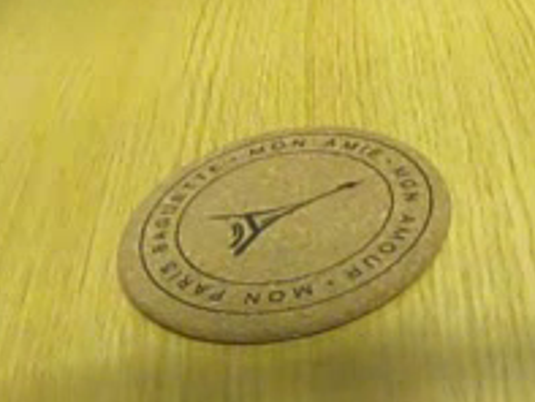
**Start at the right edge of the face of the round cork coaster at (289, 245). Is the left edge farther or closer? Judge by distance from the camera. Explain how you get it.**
Normal (right, down, forward): (-0.21, -0.75, -0.63)
Result: Farther.

